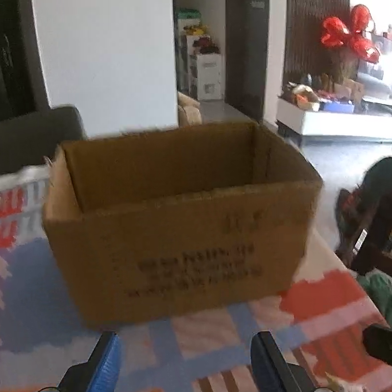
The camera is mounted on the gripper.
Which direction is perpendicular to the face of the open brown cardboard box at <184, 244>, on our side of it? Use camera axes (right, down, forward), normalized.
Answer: [0.23, 0.56, -0.80]
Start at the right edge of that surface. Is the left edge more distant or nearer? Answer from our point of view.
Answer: nearer
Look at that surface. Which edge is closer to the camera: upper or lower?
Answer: the upper edge
